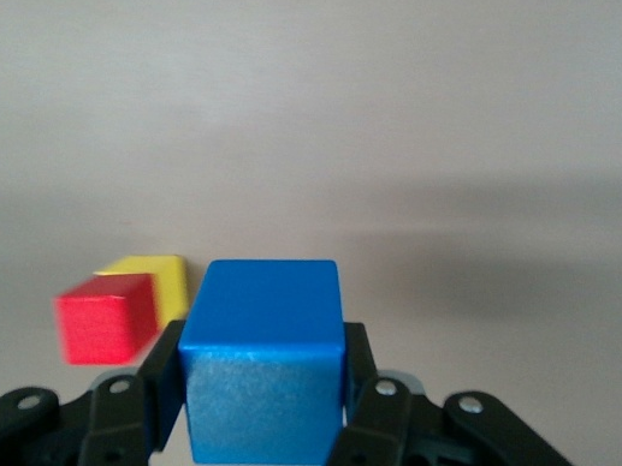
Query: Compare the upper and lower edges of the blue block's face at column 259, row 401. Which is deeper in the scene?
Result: The lower edge.
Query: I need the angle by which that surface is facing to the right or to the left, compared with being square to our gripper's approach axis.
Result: To the left by 2°.
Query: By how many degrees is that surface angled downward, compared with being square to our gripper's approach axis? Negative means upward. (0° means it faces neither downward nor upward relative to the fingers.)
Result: 5
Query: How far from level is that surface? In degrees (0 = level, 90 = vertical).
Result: 8°.
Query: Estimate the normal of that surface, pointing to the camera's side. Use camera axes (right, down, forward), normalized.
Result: [0.00, 0.31, -0.95]
